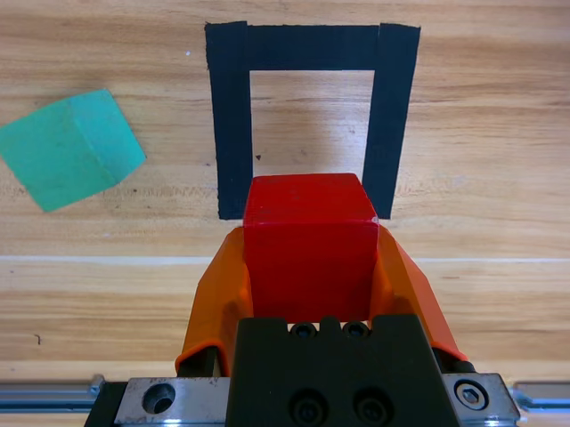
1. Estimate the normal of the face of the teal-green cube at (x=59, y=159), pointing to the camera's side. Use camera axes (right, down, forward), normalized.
x=0.02, y=0.42, z=-0.91
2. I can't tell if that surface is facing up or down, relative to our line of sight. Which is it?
down
